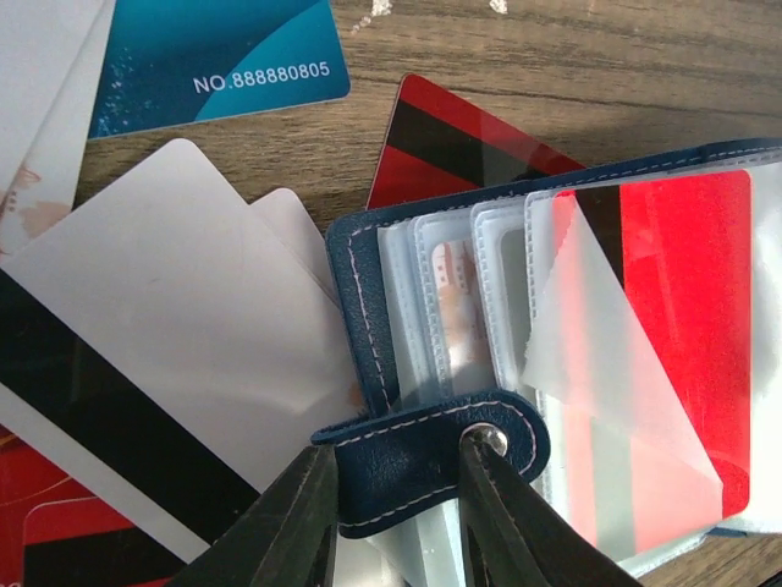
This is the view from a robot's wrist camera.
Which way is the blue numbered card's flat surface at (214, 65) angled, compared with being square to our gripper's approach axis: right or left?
Right
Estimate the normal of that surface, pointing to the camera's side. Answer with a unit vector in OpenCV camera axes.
(0.42, 0.06, -0.90)
